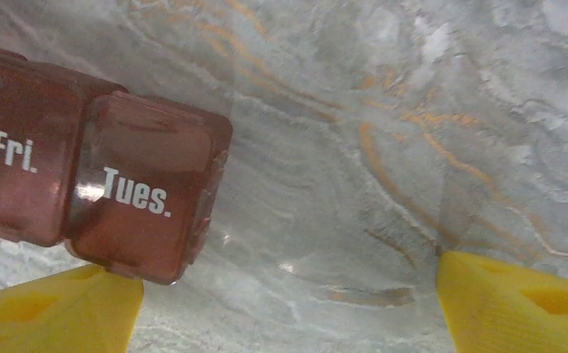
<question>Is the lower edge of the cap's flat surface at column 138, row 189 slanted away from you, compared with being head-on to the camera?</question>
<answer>yep</answer>
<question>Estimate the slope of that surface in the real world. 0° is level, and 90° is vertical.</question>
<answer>1°</answer>
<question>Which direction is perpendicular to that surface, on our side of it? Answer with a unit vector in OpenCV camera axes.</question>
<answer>(-0.05, 0.26, -0.96)</answer>
